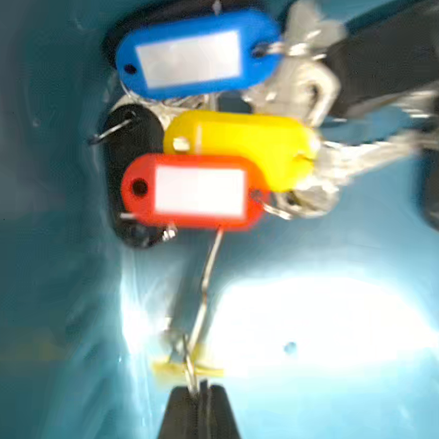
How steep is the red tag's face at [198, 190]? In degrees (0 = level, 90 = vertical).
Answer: 6°
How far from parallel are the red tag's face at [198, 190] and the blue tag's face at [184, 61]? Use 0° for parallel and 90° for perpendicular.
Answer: 27°
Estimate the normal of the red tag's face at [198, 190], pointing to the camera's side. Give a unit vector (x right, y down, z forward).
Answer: x=-0.04, y=0.16, z=-0.99
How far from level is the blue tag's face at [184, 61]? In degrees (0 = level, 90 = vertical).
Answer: 21°
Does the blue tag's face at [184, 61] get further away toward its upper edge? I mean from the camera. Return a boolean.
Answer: false
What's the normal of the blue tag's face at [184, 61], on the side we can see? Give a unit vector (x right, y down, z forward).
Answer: x=-0.05, y=0.59, z=-0.80
